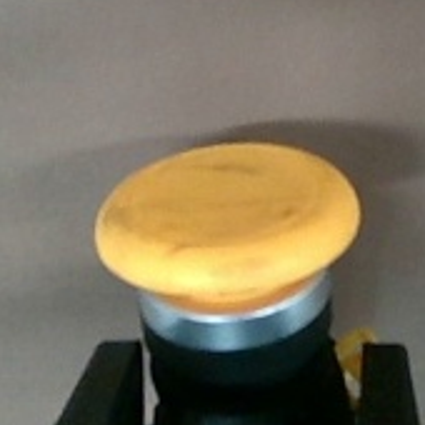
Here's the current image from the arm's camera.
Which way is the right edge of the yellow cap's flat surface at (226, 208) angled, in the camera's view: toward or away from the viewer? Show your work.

Normal (right, down, forward): [-0.11, -0.81, -0.57]
Result: toward the viewer

